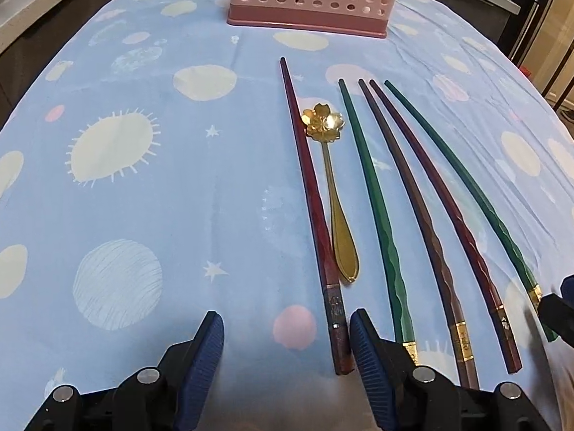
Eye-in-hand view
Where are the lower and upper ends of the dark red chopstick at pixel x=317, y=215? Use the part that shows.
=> x=345, y=374 and x=281, y=58
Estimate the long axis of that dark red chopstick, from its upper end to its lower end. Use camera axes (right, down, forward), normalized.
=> x=0.12, y=0.84, z=-0.52
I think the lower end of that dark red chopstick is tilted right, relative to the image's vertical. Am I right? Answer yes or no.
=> yes
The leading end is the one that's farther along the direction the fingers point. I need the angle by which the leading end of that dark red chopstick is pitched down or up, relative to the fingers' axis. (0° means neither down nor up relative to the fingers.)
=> up by 47°
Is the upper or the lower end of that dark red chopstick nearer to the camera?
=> the lower end
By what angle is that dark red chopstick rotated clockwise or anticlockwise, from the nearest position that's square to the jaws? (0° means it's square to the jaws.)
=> anticlockwise by 9°
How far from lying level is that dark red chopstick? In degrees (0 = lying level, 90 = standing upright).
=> 0°
